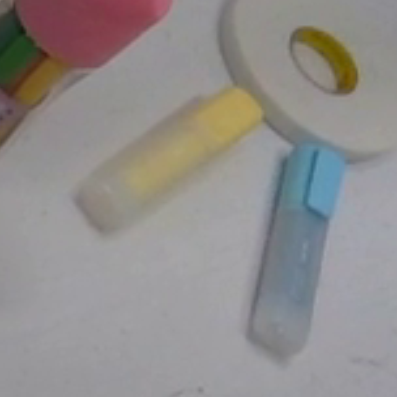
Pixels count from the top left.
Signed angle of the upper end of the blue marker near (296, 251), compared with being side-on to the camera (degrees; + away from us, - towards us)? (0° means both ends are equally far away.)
39
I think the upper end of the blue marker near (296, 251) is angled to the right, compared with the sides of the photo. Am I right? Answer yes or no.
Yes.
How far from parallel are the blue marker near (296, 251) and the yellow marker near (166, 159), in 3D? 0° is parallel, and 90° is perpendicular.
27°.
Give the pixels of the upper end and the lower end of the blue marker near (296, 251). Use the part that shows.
(322, 145) and (270, 354)
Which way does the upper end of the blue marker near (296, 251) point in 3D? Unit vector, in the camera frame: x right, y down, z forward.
x=0.18, y=-0.74, z=0.65
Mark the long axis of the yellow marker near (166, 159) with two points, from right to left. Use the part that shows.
(252, 98) and (86, 215)
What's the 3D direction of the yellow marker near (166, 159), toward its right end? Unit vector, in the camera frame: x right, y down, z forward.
x=0.53, y=-0.45, z=0.72
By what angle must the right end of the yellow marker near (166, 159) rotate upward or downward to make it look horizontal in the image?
Turn it 35° down.
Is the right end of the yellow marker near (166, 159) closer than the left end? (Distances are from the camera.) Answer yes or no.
No.
